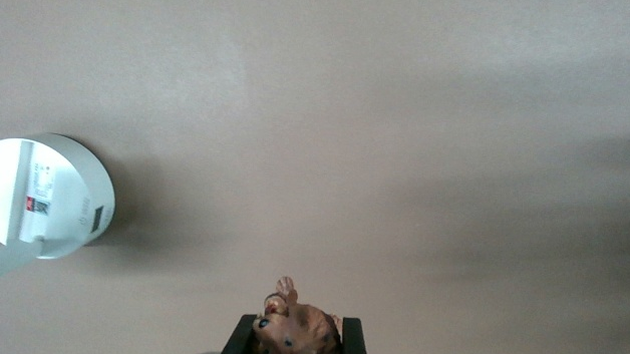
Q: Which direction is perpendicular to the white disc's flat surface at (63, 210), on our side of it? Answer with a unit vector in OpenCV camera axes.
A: (-0.15, 0.20, -0.97)
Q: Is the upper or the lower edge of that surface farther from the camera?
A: the lower edge
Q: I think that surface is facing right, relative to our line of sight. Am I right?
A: no
